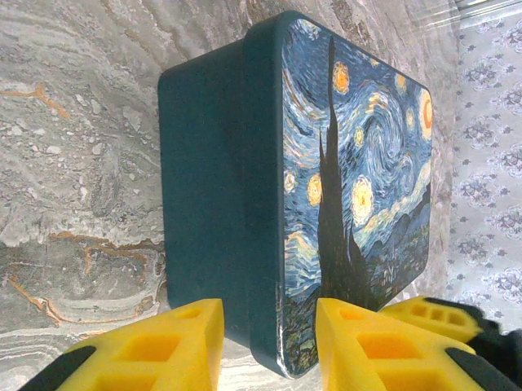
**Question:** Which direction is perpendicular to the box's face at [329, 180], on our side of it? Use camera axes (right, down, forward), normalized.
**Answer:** x=0.74, y=0.06, z=-0.67

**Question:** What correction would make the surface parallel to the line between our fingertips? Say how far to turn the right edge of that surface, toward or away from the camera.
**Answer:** Turn it 49° toward the camera.

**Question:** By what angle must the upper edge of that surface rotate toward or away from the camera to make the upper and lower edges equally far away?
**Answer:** Turn it 3° away from the camera.

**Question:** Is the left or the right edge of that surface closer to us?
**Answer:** Left.

